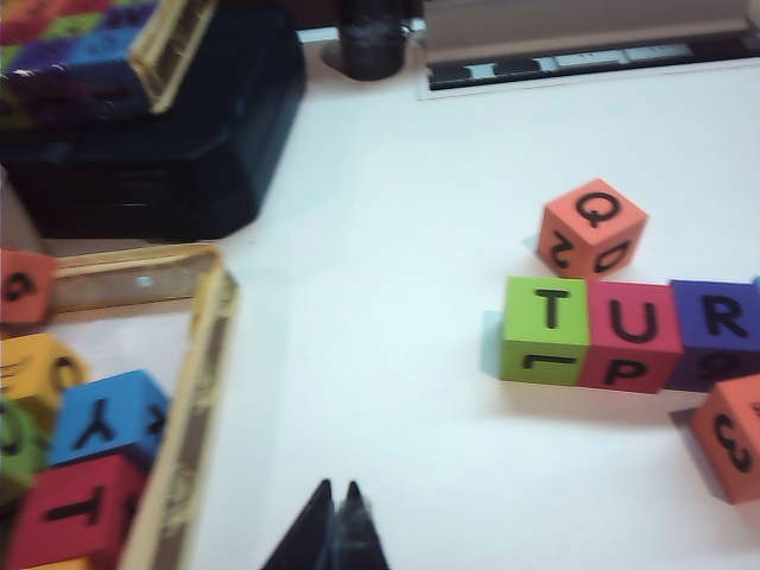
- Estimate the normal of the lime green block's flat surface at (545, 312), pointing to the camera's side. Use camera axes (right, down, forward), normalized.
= [-0.12, -0.63, -0.77]
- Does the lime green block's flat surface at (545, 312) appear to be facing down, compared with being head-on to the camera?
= No.
